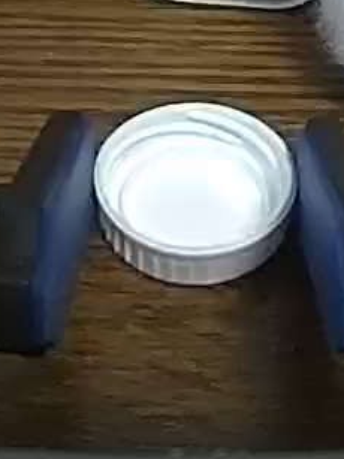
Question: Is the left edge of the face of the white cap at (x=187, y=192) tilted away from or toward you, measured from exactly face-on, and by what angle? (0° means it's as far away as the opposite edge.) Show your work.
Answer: Normal (right, down, forward): x=0.05, y=-0.31, z=-0.95
Result: 4° toward

